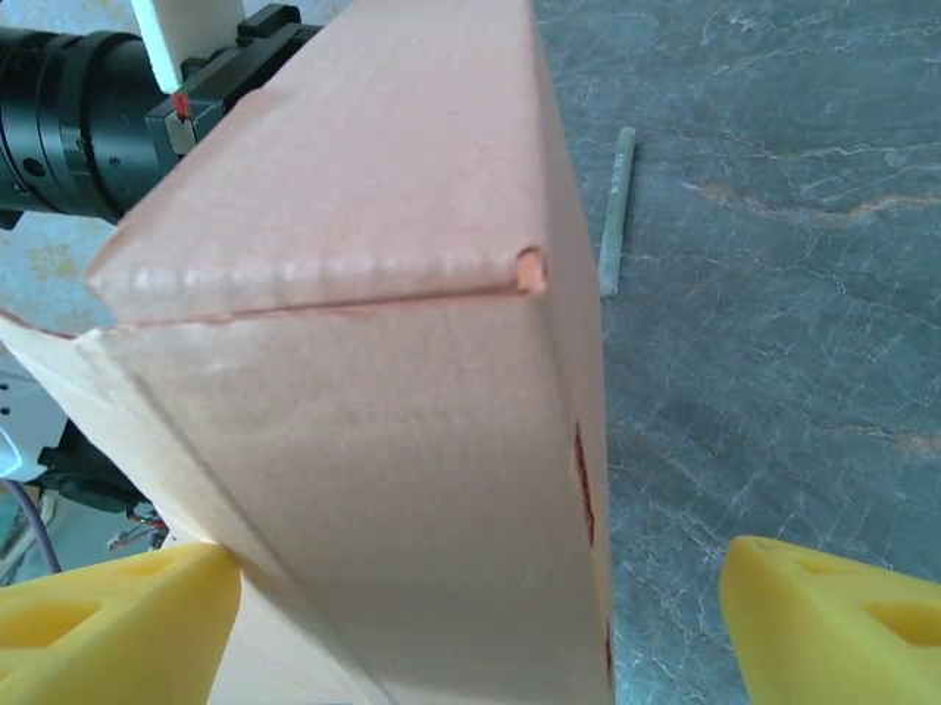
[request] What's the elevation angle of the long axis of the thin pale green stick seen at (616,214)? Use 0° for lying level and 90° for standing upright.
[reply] 1°
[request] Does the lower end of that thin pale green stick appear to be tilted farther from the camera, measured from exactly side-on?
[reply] nope
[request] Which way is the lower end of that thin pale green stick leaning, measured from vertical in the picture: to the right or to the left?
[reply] to the left
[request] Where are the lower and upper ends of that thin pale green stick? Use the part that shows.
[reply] (604,297) and (628,126)
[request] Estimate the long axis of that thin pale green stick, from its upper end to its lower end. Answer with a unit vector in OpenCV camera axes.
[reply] [-0.20, 0.93, -0.31]
